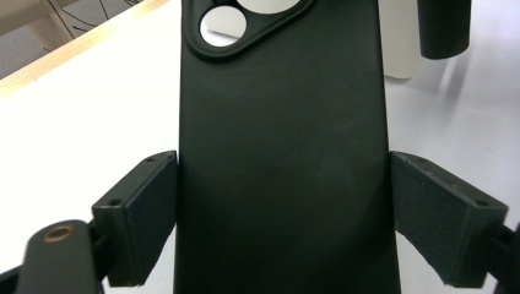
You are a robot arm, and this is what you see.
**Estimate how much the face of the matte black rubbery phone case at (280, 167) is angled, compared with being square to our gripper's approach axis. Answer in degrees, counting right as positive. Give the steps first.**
Normal (right, down, forward): x=-0.02, y=-0.07, z=-1.00
Fingers: x=0.00, y=-0.30, z=0.95
Result: -1

